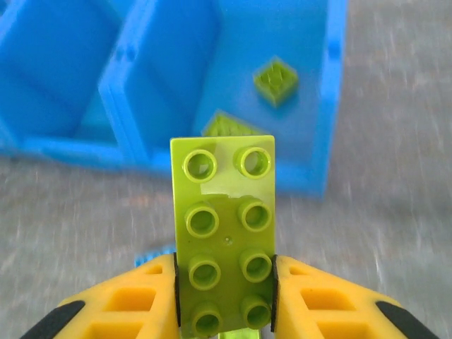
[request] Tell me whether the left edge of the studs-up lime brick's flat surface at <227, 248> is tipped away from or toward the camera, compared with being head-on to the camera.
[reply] toward
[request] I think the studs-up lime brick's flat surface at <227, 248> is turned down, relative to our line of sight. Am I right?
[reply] yes
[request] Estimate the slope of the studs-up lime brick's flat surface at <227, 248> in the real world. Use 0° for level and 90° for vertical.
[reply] 34 degrees
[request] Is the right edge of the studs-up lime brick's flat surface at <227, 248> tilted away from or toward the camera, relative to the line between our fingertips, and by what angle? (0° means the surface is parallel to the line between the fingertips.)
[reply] 9 degrees away
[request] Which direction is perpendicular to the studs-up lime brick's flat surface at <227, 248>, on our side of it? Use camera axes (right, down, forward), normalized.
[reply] (0.15, 0.08, -0.99)
